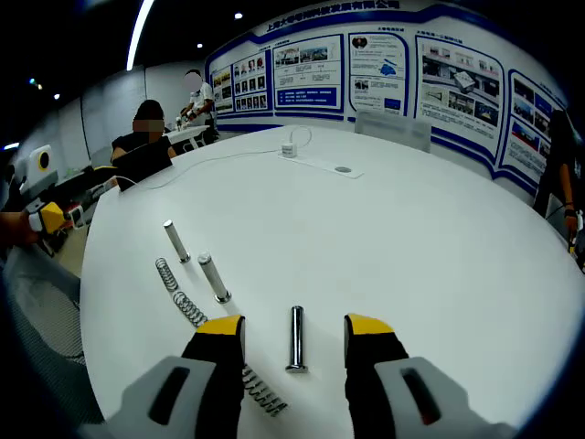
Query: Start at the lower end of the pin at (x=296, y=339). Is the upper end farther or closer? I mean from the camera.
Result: Farther
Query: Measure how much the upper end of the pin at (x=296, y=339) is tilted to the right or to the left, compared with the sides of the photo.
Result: 1° right
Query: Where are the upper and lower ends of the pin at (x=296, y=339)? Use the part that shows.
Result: (x=297, y=305) and (x=295, y=371)
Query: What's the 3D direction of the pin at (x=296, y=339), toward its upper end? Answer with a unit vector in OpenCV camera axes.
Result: (0.04, -0.53, 0.85)
